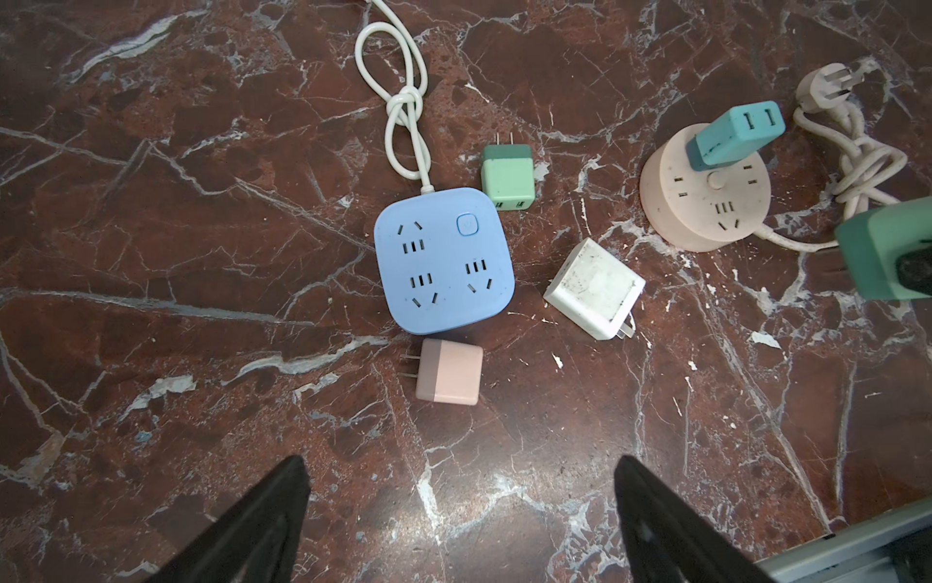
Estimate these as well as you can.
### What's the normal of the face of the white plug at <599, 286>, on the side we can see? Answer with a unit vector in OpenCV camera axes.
x=0.08, y=-0.16, z=-0.98

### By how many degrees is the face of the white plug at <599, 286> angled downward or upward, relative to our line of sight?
upward by 11 degrees

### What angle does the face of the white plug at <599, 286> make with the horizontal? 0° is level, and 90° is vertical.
1 degree

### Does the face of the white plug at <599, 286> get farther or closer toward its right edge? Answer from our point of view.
farther

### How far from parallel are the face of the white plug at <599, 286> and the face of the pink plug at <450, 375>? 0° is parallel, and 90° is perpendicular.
3 degrees

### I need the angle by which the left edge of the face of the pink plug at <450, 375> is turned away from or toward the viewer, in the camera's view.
toward the viewer by 5 degrees

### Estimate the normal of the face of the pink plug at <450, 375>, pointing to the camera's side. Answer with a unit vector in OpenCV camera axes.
x=0.13, y=-0.15, z=-0.98

